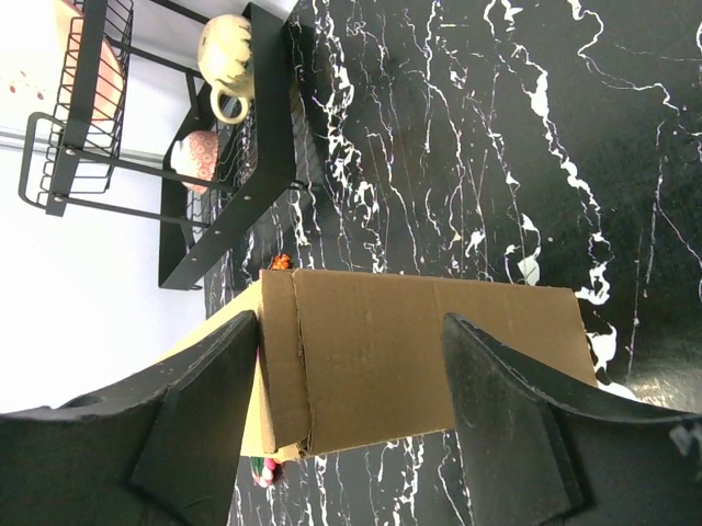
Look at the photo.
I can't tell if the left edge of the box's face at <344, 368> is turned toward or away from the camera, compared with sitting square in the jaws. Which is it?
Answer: toward
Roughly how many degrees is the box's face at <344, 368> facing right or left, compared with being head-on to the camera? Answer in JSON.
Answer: {"direction": "right", "degrees": 29}
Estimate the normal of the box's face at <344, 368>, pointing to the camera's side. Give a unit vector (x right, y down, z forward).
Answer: x=0.49, y=-0.31, z=-0.82
